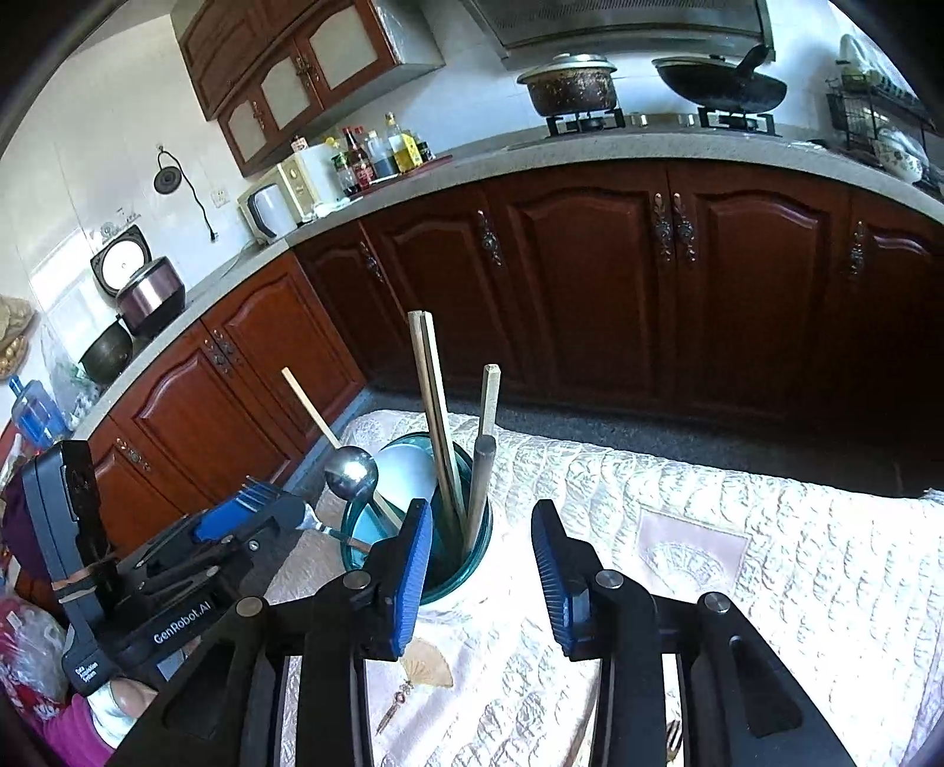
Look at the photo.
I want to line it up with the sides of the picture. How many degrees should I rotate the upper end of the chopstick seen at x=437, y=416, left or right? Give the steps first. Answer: Ends: upper x=419, y=310; lower x=456, y=521
Result: Turn it 10 degrees right.
